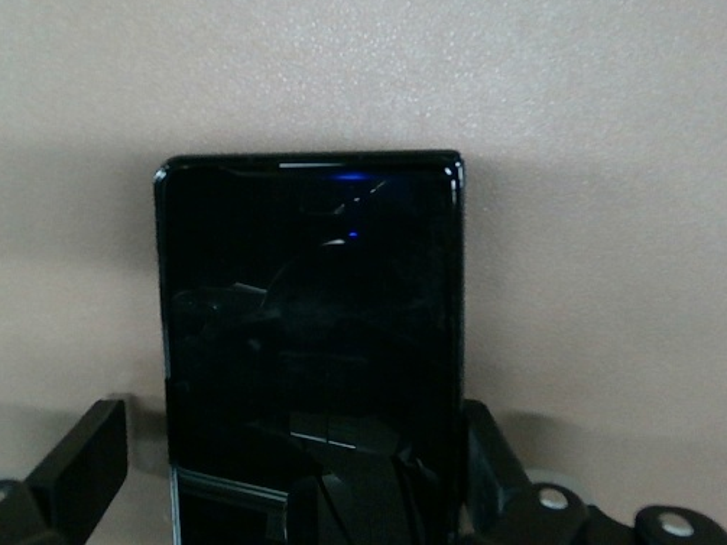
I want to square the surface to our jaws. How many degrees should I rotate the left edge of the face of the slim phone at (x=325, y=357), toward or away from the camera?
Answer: Turn it 6 degrees toward the camera
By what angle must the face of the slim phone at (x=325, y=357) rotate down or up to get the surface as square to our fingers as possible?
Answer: Turn it 1 degree up
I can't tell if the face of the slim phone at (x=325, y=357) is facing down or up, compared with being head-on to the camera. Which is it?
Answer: Down
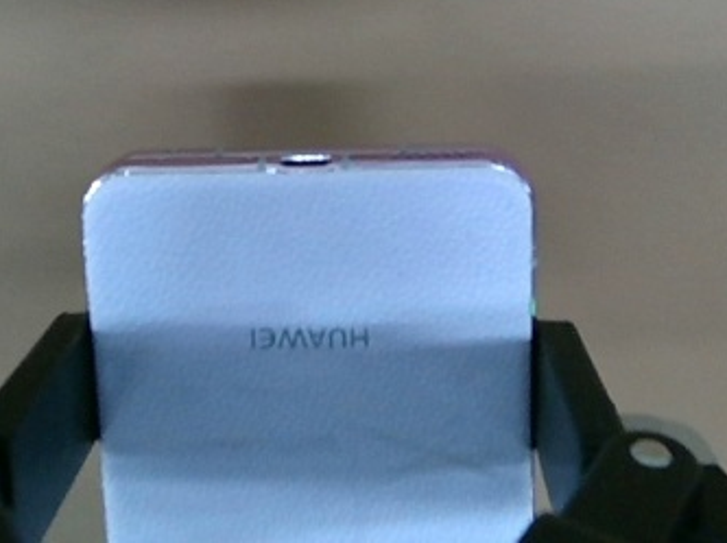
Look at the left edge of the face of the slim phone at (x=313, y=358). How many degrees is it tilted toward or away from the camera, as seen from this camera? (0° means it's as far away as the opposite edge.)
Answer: 3 degrees away
